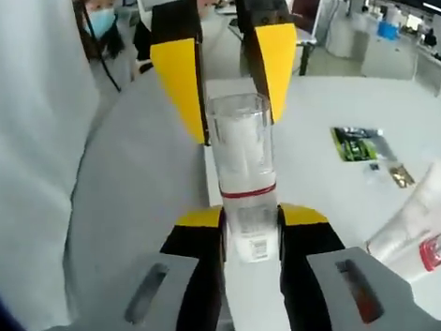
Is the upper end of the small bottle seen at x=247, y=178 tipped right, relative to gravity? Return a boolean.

False

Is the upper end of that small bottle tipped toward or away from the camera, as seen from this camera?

Toward

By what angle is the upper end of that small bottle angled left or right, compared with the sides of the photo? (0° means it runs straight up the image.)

Left by 7 degrees

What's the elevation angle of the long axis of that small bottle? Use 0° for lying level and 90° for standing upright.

72 degrees

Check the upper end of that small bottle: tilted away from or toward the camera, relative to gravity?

Away

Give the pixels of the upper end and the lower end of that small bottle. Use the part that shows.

x=237, y=95 and x=258, y=261

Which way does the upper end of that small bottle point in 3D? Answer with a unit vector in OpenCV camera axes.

x=-0.16, y=-0.84, z=-0.52

